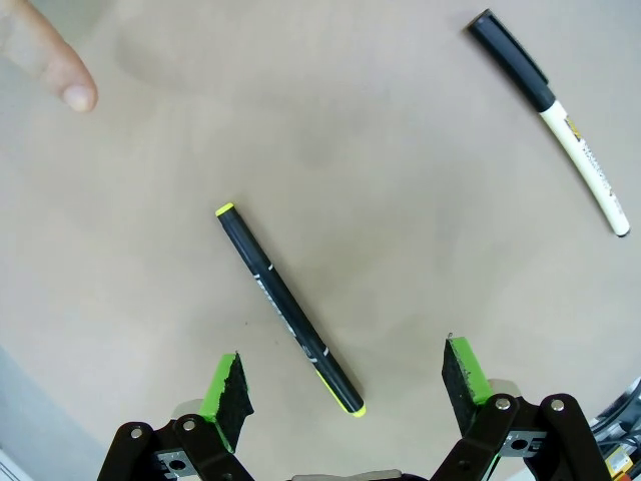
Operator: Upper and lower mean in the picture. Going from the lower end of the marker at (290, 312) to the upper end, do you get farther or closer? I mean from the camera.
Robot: Closer.
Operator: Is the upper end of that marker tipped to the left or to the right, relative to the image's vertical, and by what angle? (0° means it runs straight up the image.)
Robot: Left by 33°.
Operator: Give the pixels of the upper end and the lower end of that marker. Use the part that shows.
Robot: (223, 206) and (361, 416)
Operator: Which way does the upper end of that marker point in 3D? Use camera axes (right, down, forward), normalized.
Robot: x=-0.49, y=-0.84, z=-0.24
